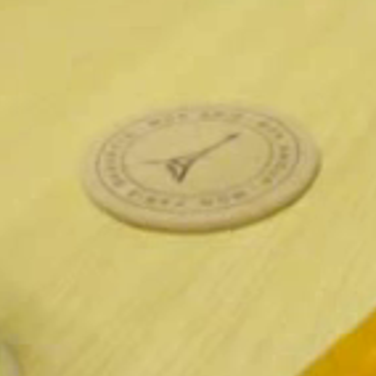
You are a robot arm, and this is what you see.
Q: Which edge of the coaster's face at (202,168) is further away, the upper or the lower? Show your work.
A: Normal (right, down, forward): (-0.19, -0.80, -0.58)
Result: Upper.
